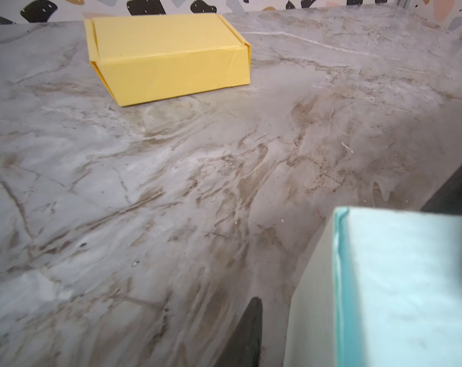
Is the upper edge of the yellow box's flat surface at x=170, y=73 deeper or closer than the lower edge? Closer.
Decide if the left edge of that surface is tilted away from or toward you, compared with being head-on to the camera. Toward.
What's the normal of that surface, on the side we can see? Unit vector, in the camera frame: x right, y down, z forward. (0.34, 0.67, -0.66)
